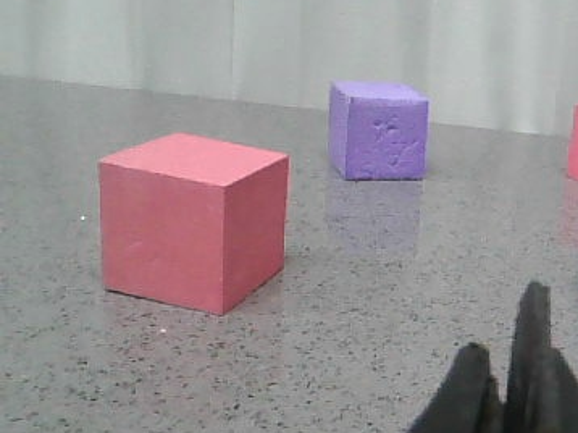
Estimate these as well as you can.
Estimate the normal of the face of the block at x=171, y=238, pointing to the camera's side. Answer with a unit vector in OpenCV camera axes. x=-0.45, y=0.29, z=-0.85
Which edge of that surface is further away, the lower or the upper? lower
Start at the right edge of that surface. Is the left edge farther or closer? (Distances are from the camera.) farther
